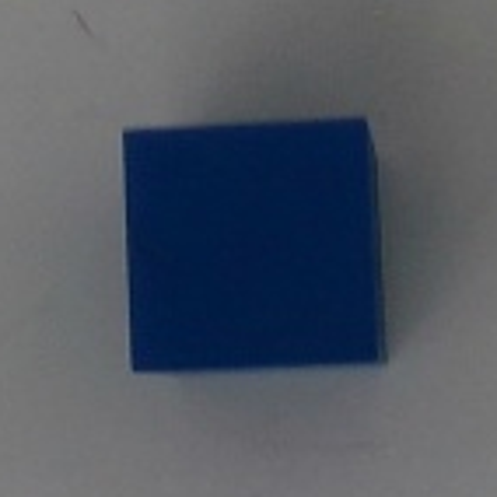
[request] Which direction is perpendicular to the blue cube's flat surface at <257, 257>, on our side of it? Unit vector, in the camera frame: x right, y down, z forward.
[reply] [-0.11, -0.07, -0.99]
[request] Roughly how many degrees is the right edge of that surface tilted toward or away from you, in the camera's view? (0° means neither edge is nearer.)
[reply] toward by 6 degrees
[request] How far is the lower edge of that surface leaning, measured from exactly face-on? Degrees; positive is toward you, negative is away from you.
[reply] 4
